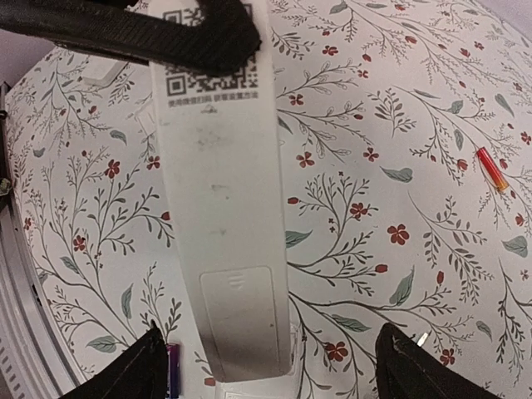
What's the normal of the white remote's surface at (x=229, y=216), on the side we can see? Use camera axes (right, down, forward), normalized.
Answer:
x=0.11, y=0.31, z=-0.95
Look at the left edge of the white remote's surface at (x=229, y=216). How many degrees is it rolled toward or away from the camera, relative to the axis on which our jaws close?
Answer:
7 degrees toward the camera.
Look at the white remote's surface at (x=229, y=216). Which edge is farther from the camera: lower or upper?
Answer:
The lower edge.
